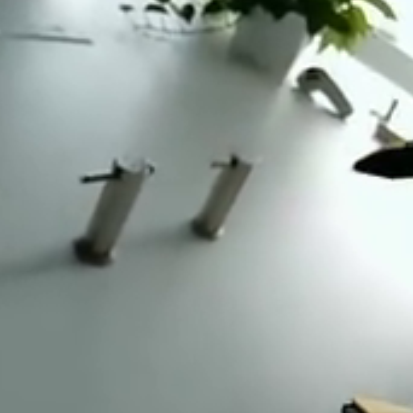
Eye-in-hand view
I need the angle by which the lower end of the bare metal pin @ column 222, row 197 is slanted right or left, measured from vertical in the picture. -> 26° left.
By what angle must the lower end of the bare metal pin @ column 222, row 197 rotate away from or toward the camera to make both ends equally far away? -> Turn it 25° toward the camera.
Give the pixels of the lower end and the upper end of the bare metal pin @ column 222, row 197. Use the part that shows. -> column 202, row 237 and column 241, row 157
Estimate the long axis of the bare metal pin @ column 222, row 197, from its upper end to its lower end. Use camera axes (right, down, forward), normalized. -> x=-0.40, y=0.80, z=0.45
